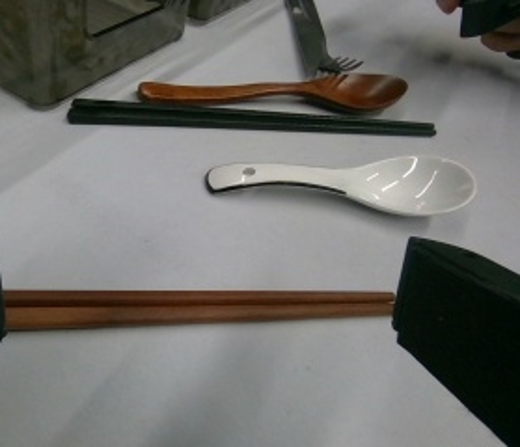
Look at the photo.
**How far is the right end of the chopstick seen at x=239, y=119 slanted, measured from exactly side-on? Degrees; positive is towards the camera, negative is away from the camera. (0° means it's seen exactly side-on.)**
-25

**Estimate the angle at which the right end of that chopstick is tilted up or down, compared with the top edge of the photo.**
Down by 3 degrees.

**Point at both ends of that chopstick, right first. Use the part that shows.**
x=435, y=129 and x=67, y=110

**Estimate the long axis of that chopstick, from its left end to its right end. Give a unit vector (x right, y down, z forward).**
x=0.91, y=0.00, z=0.42

